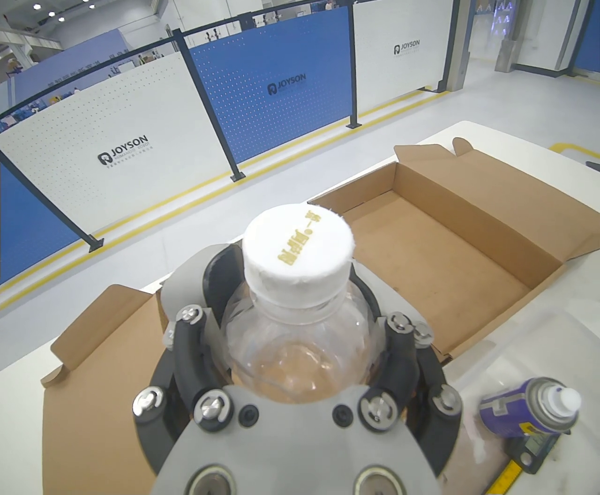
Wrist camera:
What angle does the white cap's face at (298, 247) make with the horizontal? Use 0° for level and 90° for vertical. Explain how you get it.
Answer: Normal (right, down, forward): [0.01, -0.64, -0.77]
Up: [-0.15, -0.64, -0.75]
Result: 9°
